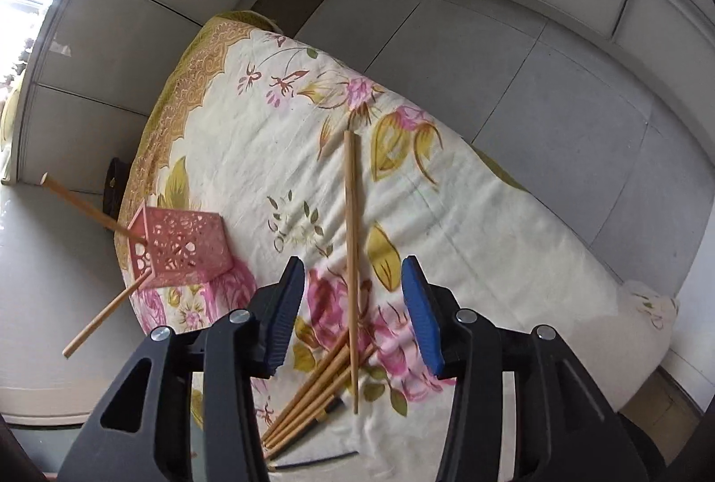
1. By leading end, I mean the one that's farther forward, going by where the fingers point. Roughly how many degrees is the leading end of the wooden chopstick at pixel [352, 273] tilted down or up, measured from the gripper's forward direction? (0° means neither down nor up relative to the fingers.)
68 degrees up
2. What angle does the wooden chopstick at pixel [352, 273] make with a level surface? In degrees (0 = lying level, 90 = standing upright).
0 degrees
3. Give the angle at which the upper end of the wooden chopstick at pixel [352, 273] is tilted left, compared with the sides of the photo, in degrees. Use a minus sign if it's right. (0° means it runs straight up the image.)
1
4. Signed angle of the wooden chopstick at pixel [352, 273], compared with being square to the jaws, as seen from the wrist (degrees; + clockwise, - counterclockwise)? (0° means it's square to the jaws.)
-1
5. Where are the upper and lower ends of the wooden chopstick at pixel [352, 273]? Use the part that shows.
[350, 130] and [355, 413]
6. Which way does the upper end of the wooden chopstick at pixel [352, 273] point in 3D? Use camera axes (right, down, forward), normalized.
(-0.02, -1.00, -0.03)
